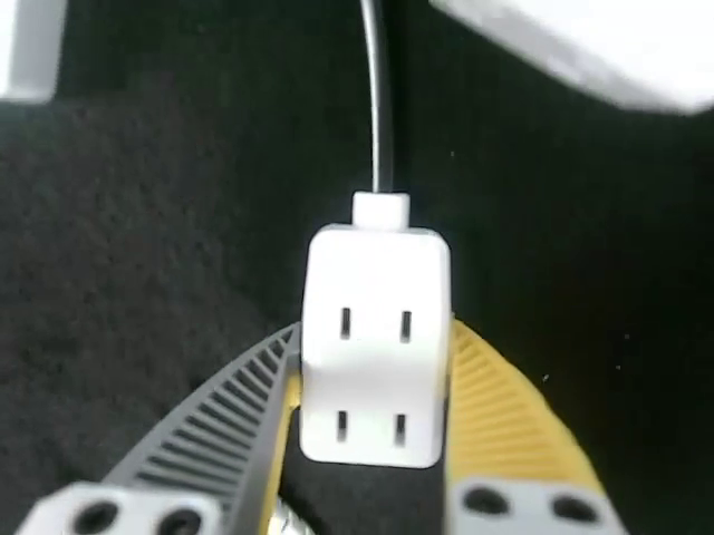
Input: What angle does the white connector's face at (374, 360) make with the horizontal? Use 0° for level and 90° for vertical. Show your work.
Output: Normal (right, down, forward): (0.02, 0.20, -0.98)
Up: (0.00, 0.33, -0.94)
Result: 8°
